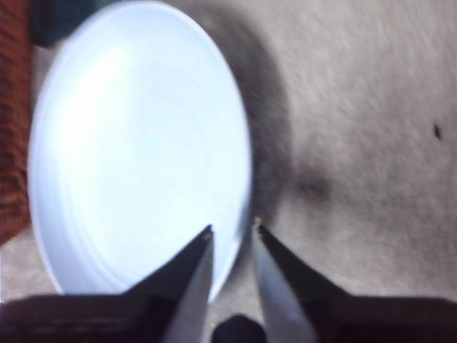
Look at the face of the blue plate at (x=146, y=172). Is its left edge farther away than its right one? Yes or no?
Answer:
Yes.
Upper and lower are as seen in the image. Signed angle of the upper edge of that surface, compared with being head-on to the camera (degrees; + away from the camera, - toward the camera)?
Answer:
3
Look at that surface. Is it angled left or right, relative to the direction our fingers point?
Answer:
Left.
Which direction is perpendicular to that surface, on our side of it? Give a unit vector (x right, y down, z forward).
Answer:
(-0.56, -0.03, -0.82)
